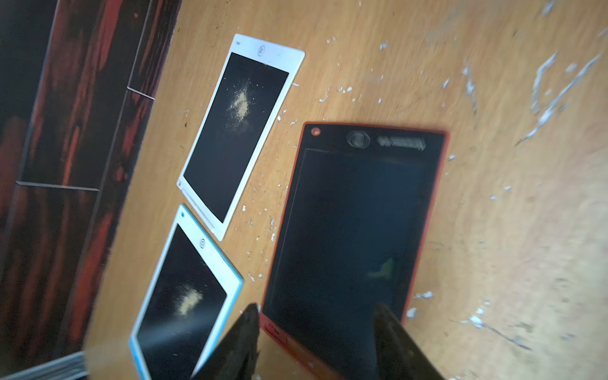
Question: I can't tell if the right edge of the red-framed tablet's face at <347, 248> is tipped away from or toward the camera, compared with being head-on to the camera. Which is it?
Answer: toward

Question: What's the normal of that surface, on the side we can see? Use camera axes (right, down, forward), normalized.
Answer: x=-0.54, y=-0.11, z=-0.84

